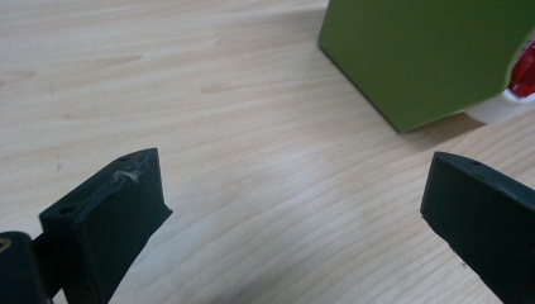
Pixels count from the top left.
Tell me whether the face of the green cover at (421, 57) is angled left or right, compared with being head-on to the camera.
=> Left
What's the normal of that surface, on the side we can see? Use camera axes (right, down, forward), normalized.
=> (-0.89, 0.28, -0.36)
